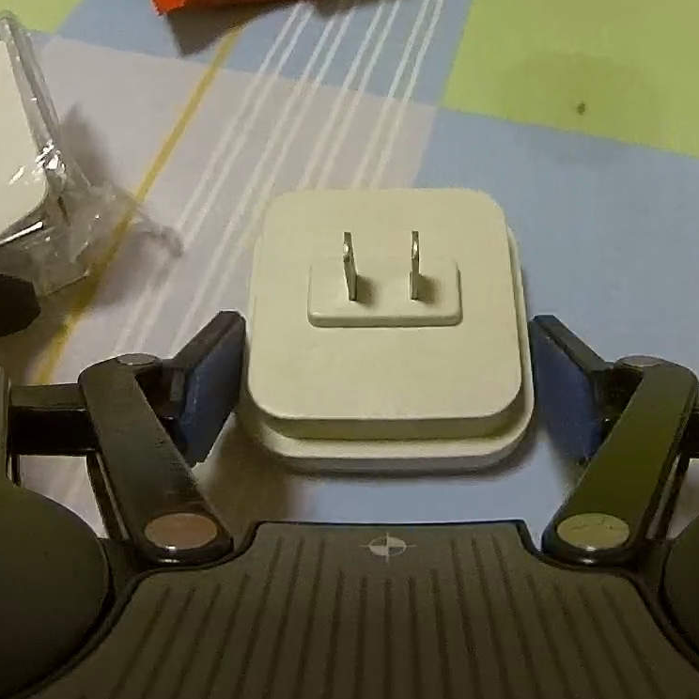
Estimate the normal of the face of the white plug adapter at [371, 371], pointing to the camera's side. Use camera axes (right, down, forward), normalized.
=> [-0.08, -0.39, -0.92]
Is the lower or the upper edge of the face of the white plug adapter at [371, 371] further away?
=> The upper edge
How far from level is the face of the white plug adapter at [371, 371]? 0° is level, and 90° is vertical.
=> 2 degrees
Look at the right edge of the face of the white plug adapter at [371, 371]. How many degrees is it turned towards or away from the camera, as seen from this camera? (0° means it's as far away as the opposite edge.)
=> Towards the camera by 3 degrees
